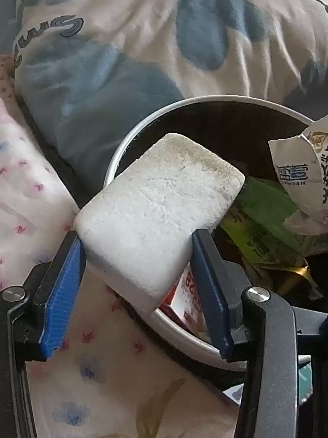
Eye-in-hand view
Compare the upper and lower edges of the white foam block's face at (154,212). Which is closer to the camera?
Lower
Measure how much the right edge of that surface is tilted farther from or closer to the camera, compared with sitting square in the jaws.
Farther by 5°
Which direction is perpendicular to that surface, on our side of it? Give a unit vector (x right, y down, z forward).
(0.18, -0.50, -0.84)
